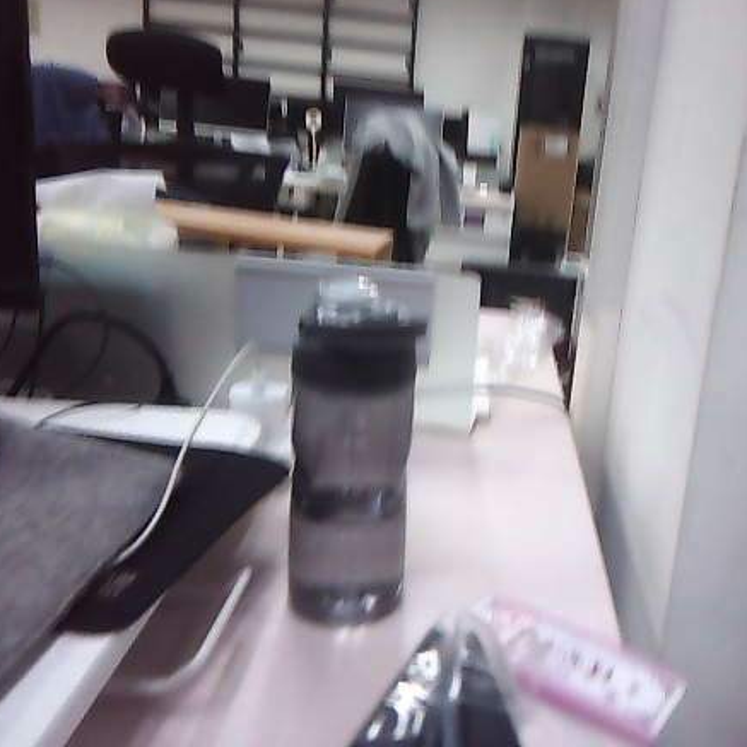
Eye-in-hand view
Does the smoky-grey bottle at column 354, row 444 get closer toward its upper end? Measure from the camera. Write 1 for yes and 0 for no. 1
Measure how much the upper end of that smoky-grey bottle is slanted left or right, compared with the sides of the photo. 2 degrees right
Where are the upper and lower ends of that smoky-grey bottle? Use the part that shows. column 360, row 277 and column 346, row 622
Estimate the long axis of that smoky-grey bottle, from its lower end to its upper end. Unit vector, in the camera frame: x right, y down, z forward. [0.04, -0.94, -0.34]
